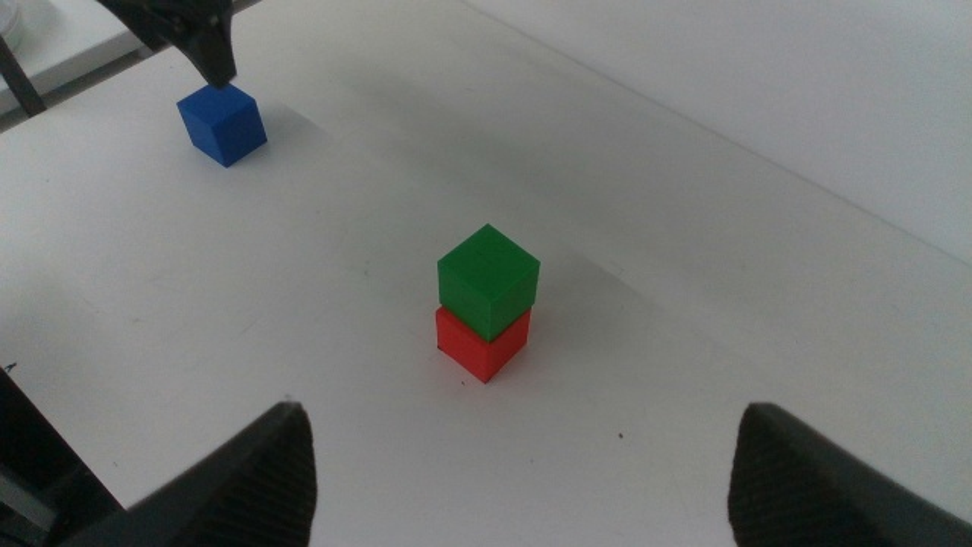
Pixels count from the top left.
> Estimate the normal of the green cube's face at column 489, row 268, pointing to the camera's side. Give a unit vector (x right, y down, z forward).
x=0.06, y=-0.60, z=-0.80
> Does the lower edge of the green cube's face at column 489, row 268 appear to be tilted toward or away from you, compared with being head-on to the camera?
toward me
